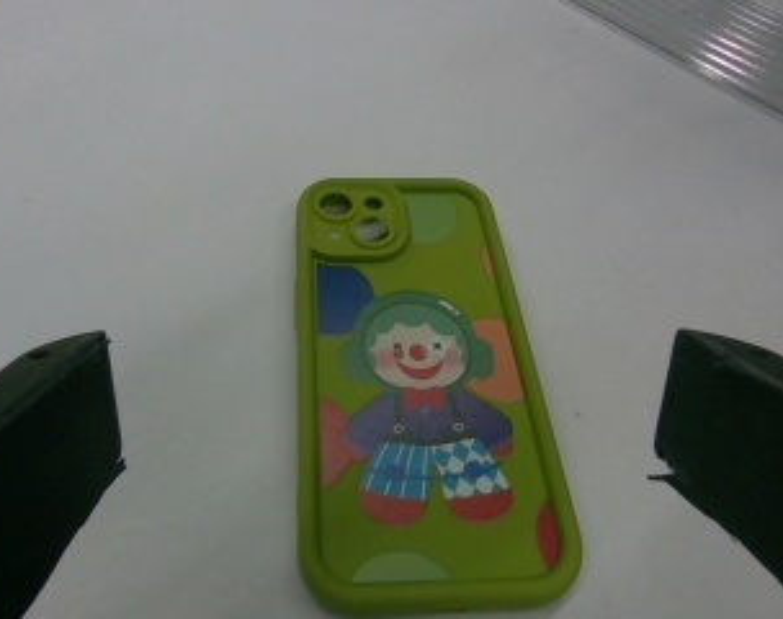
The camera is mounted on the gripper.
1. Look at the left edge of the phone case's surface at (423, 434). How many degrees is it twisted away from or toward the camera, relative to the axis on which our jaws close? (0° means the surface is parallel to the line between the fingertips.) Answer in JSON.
{"direction": "toward", "degrees": 3}
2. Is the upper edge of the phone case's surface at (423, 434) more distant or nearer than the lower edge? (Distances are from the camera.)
More distant.
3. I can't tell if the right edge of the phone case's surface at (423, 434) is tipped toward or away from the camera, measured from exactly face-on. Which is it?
Away.
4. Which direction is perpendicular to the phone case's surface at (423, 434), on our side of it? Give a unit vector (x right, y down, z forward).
(0.12, -0.57, -0.81)
